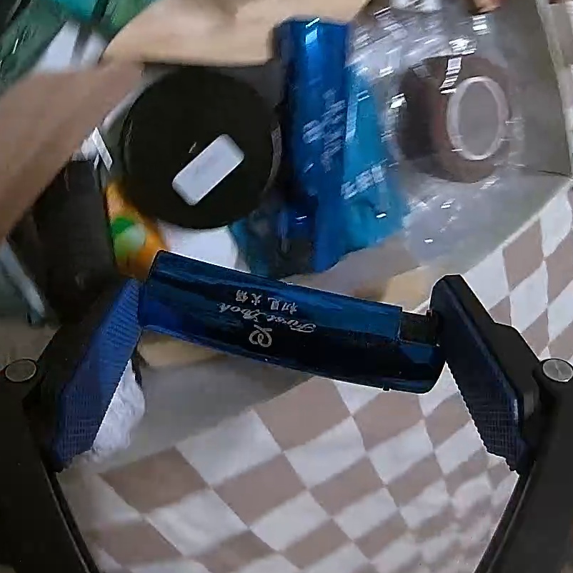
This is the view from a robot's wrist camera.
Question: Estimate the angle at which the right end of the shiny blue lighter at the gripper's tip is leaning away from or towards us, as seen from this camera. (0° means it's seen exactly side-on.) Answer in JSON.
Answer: {"direction": "towards", "degrees": 4}

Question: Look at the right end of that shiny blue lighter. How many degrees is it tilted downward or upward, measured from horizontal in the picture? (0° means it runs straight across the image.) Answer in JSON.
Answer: {"direction": "down", "degrees": 15}

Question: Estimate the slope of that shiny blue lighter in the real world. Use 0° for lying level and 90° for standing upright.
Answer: 33°

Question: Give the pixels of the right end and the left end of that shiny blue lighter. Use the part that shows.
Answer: <443, 361> and <140, 282>

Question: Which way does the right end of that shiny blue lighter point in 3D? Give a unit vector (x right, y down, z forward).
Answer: (0.96, 0.25, -0.10)

